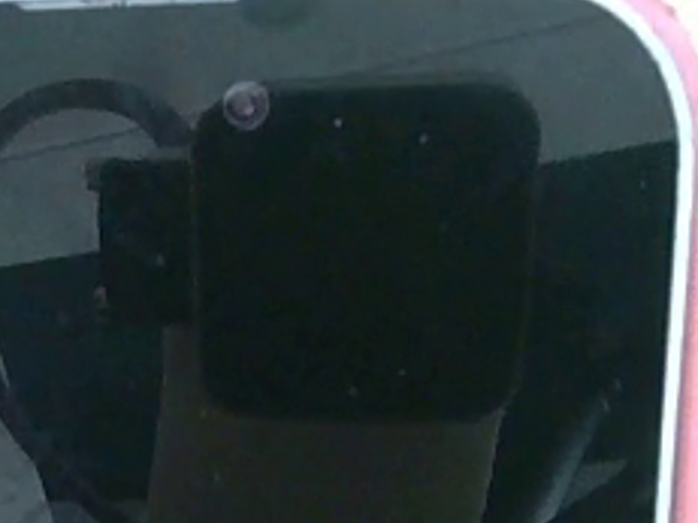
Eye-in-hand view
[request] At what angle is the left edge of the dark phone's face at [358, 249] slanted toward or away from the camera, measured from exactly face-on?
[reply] 2 degrees toward
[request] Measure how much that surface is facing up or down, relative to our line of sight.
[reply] 0 degrees
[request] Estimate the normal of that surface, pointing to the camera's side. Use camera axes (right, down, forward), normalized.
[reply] x=0.02, y=0.01, z=-1.00
